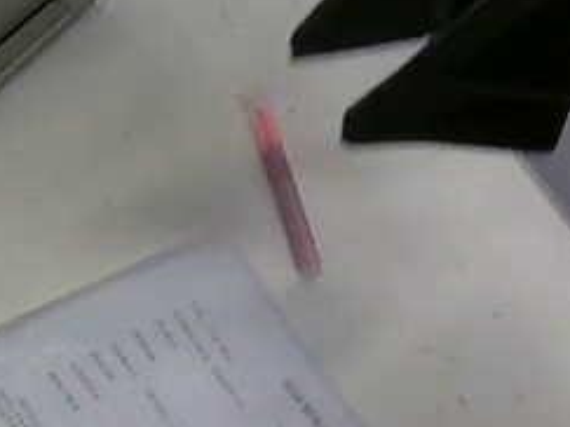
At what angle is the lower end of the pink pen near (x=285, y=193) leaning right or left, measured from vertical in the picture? 18 deg right
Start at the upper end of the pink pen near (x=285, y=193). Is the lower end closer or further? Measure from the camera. closer
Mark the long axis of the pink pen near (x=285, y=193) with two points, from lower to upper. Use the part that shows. (x=313, y=280) and (x=257, y=104)
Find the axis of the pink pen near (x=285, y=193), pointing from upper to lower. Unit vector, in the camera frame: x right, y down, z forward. [0.27, 0.83, -0.50]
